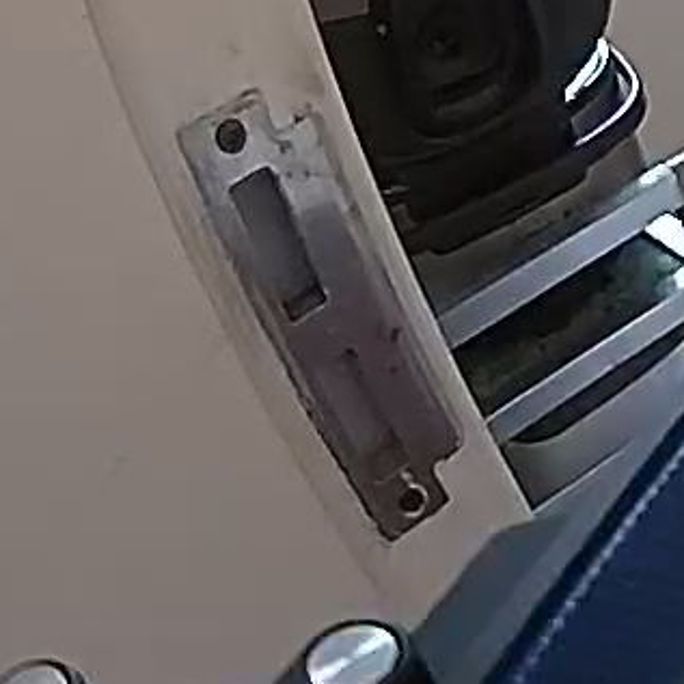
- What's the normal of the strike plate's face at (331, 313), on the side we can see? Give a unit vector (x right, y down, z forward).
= x=0.51, y=0.23, z=-0.83
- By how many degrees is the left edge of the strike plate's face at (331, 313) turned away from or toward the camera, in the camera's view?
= Toward by 31 degrees.
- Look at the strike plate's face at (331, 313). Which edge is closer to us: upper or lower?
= Upper.
